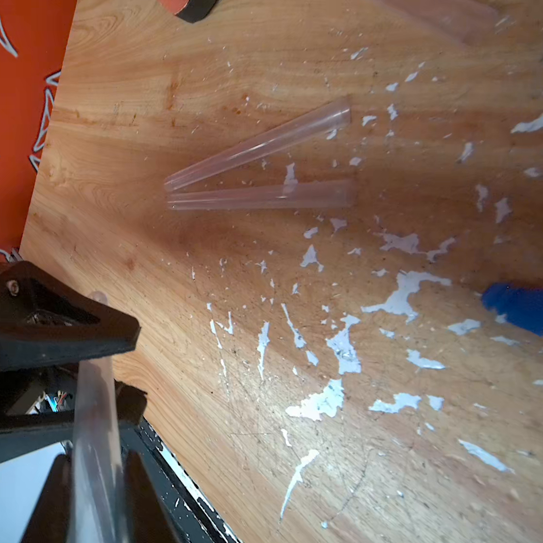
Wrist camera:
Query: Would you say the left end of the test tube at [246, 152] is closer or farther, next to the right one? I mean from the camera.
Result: farther
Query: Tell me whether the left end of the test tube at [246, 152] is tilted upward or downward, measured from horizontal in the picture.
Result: down
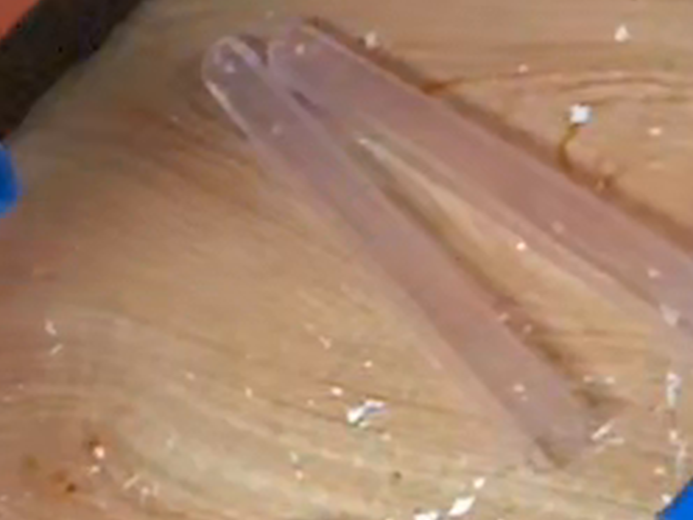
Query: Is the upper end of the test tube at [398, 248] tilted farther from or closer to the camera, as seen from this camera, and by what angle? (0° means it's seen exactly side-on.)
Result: farther by 41 degrees
